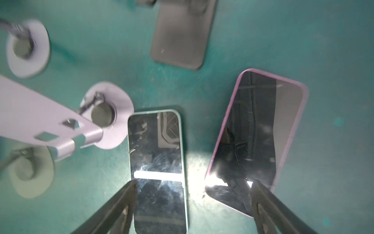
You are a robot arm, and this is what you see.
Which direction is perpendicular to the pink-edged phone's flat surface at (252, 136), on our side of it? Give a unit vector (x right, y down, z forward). [-0.23, 0.00, -0.97]
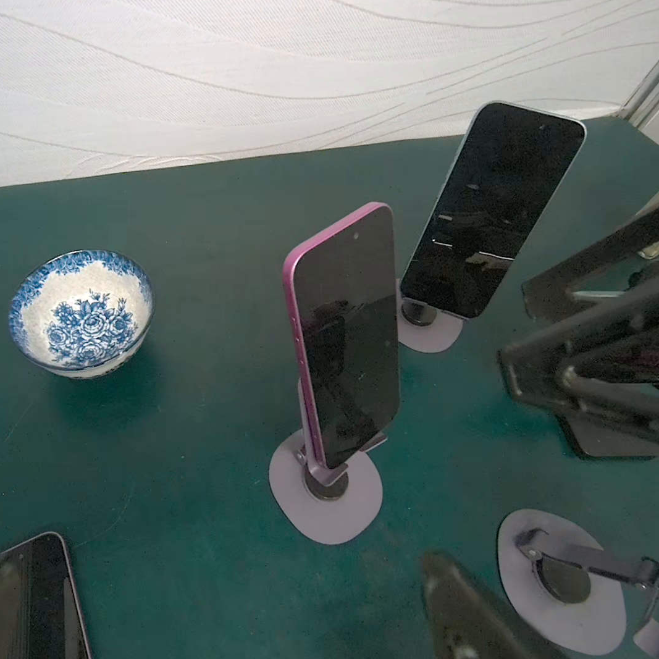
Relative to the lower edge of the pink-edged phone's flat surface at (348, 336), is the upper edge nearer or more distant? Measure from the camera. Nearer
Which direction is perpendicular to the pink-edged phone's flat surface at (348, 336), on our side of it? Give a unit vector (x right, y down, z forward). [0.71, 0.33, -0.62]
